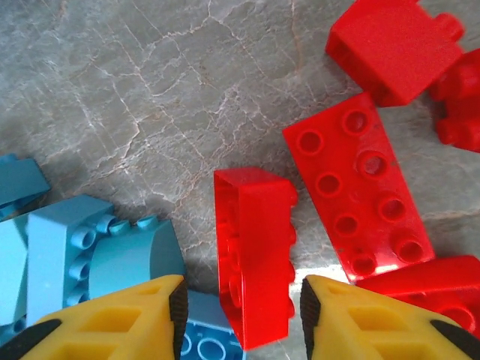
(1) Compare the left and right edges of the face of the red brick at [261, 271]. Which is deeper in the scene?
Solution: the right edge
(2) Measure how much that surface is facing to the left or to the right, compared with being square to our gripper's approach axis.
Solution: to the right by 14°
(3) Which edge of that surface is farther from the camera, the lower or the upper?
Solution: the lower edge
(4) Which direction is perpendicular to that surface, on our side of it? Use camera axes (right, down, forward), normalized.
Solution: x=0.22, y=0.23, z=-0.95
